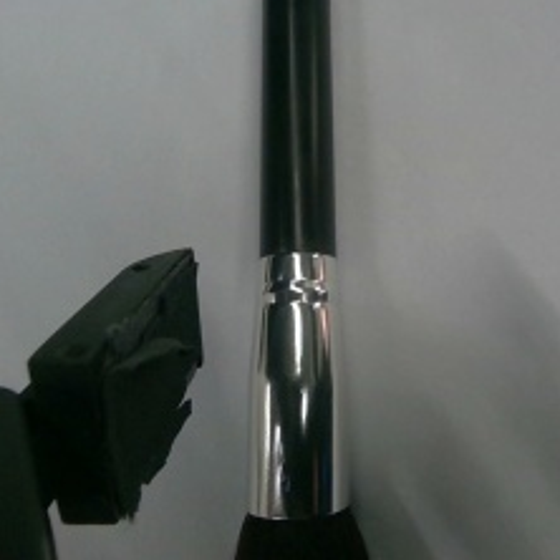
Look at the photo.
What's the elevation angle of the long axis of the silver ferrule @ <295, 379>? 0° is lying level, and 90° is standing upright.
6°.
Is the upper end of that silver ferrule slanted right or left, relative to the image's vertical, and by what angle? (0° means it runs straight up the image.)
0°.
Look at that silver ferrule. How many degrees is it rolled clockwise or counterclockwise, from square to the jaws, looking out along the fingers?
2° counterclockwise.
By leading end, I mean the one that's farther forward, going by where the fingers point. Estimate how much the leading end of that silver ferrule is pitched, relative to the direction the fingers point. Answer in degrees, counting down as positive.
-57
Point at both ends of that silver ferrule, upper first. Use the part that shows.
<295, 253> and <294, 517>
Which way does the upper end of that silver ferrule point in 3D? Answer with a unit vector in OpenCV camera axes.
(0.01, -0.98, 0.22)
